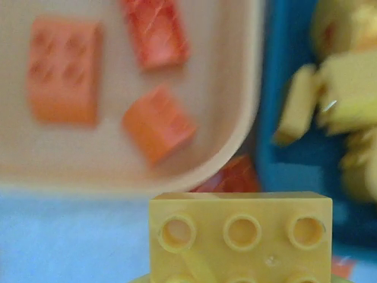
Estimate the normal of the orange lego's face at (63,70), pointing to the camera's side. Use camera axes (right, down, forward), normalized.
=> x=0.03, y=-0.20, z=-0.98
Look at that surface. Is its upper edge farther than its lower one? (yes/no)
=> Yes.
